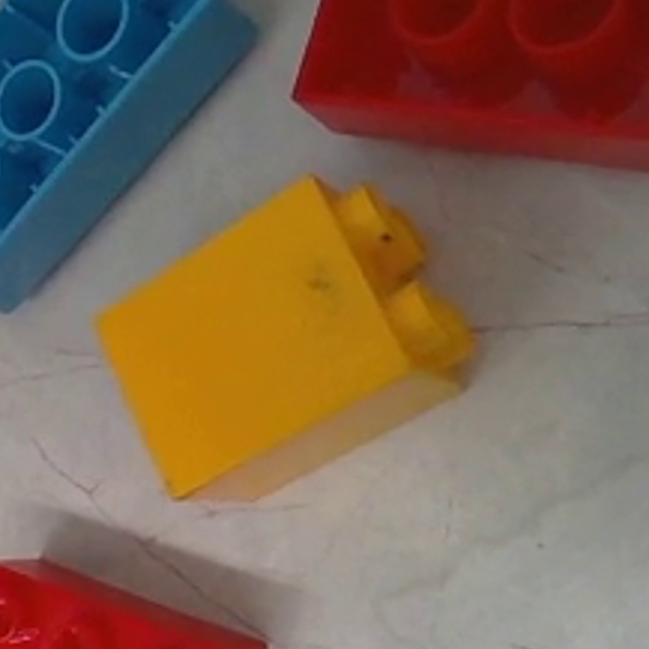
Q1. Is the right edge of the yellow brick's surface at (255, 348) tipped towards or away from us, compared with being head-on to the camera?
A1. towards

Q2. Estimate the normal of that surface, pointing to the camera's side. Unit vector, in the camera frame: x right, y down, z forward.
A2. [-0.31, -0.14, -0.94]

